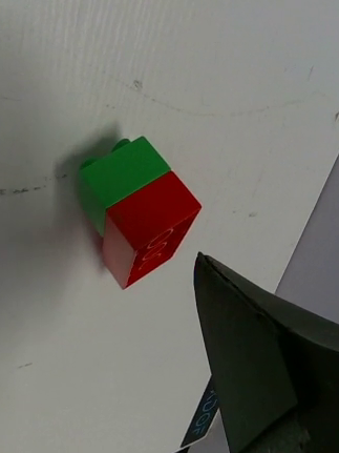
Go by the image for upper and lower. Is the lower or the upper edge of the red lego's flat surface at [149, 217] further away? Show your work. Normal (right, down, forward): x=0.18, y=-0.23, z=-0.96
Result: The upper edge.
